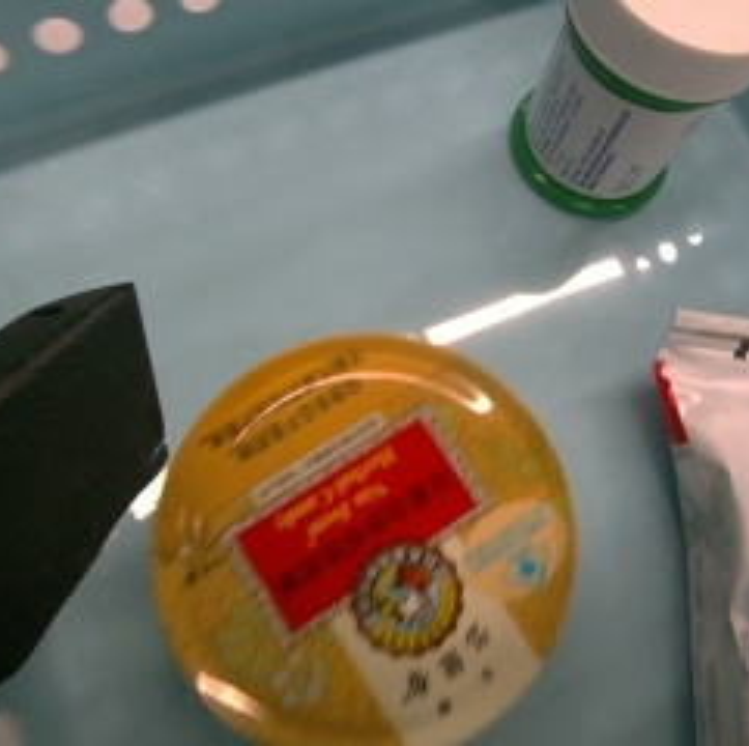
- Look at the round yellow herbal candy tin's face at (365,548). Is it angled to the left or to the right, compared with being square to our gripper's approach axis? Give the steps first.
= Normal (right, down, forward): [0.02, -0.24, -0.97]
Fingers: [0.10, -0.30, 0.95]
Result: To the right.
